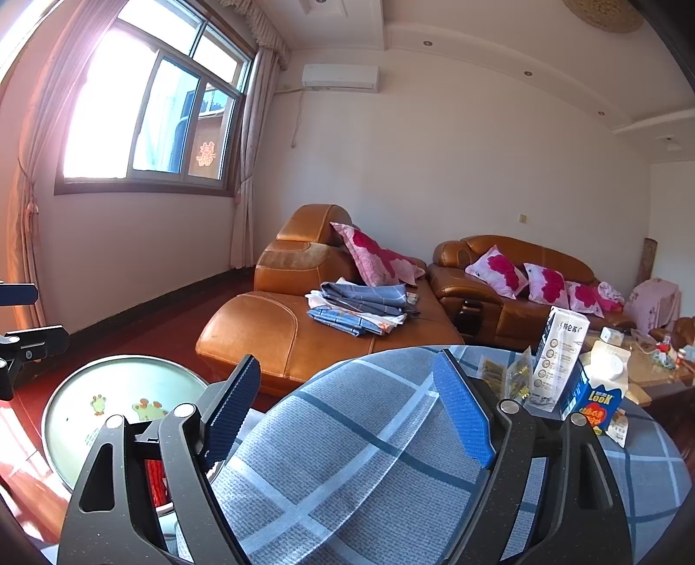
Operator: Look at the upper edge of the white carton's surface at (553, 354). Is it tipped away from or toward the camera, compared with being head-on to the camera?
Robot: toward the camera
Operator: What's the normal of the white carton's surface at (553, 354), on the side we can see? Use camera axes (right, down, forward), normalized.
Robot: [-0.61, 0.10, -0.79]
